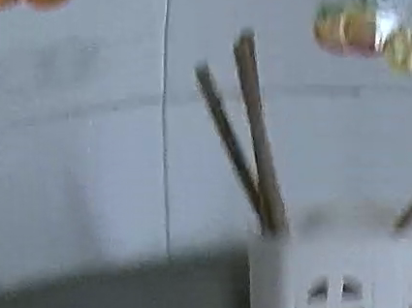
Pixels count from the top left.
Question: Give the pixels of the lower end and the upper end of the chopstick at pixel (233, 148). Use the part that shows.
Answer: (269, 232) and (198, 65)

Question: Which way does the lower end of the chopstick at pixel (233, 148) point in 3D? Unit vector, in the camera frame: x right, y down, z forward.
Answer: (0.42, 0.90, 0.13)

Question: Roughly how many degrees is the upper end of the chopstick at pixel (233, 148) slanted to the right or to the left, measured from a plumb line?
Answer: Left by 21°

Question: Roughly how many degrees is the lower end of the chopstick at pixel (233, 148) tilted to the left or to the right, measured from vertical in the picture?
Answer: Right by 23°

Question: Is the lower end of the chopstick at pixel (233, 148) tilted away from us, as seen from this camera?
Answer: Yes

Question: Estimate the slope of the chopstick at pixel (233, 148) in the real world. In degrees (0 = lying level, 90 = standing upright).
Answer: 68°

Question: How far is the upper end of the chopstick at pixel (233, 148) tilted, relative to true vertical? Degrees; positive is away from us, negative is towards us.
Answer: -4

